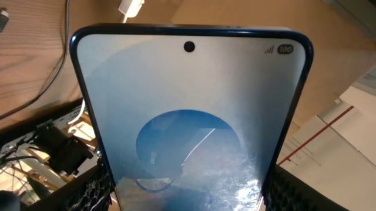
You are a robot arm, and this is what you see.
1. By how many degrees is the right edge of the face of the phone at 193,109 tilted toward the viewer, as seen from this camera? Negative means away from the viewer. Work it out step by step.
Normal (right, down, forward): (-0.03, 0.49, -0.87)
Result: 1
